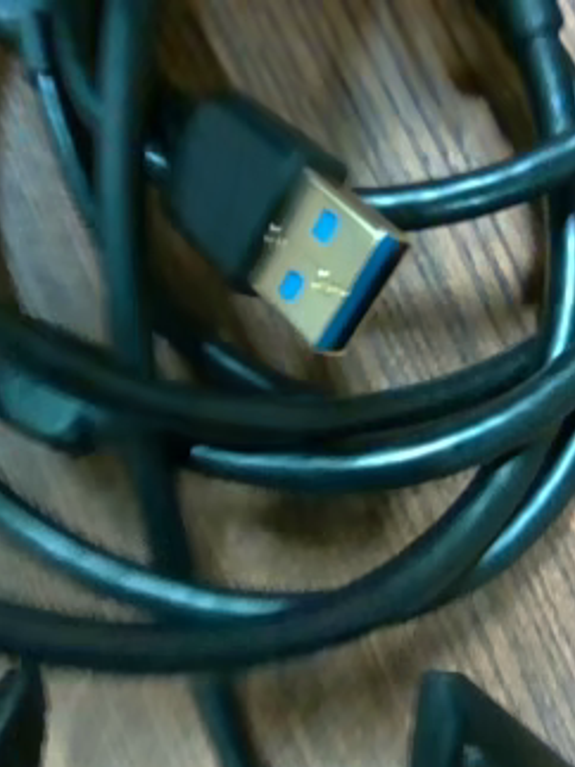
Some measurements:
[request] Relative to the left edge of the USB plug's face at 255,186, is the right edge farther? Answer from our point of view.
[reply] No.
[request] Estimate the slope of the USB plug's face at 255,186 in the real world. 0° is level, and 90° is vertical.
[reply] 41 degrees.
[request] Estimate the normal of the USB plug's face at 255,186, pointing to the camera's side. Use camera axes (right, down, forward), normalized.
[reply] [-0.65, 0.08, -0.76]
